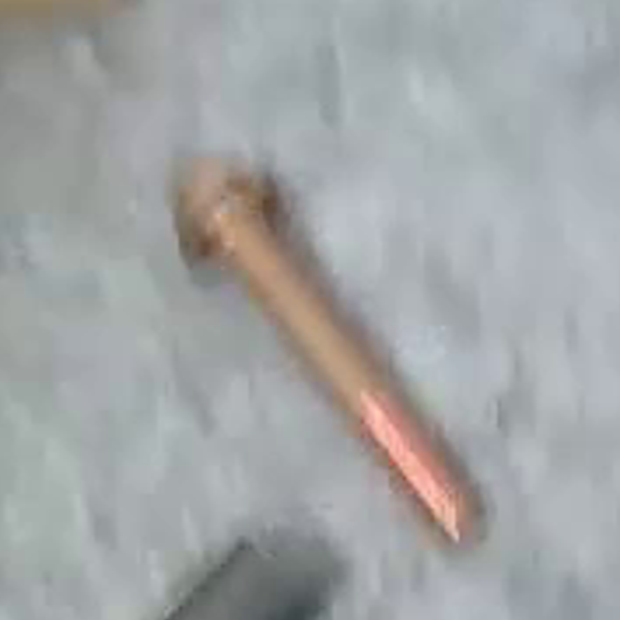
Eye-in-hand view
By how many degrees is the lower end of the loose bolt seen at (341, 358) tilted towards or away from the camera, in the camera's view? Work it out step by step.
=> Ends: lower (476, 537); upper (193, 161)
Axis, upper to lower (right, down, forward): (0.54, 0.74, -0.39)
Result: 21 degrees towards
